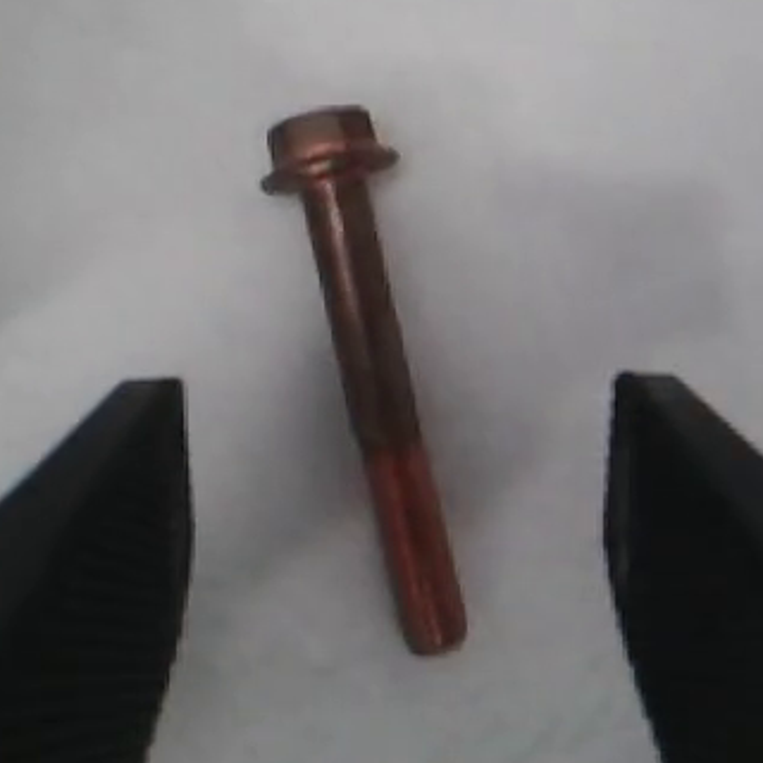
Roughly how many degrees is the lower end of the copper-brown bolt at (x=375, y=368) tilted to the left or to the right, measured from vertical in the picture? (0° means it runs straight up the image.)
Right by 13 degrees.

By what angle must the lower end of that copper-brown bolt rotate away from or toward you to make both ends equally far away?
Turn it toward me by 4 degrees.

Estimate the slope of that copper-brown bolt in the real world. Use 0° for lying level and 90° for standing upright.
2 degrees.

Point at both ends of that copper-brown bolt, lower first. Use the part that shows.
(x=442, y=652) and (x=314, y=111)

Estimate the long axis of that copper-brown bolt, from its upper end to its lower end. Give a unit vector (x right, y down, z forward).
x=0.23, y=0.97, z=0.08

